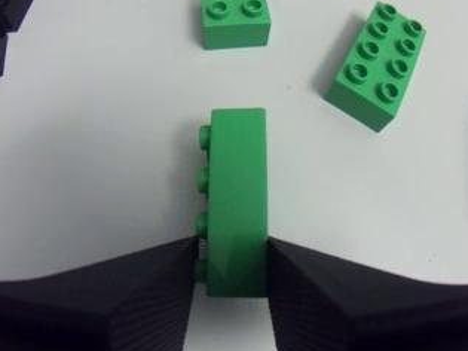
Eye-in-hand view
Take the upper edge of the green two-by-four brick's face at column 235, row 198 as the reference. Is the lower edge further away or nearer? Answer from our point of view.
Nearer.
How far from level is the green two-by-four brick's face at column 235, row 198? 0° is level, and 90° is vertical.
3 degrees.
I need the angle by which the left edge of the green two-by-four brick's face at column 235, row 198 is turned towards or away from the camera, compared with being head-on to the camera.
Towards the camera by 1 degree.
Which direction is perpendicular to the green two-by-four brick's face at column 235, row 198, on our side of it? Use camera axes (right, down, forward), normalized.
[0.01, -0.21, -0.98]
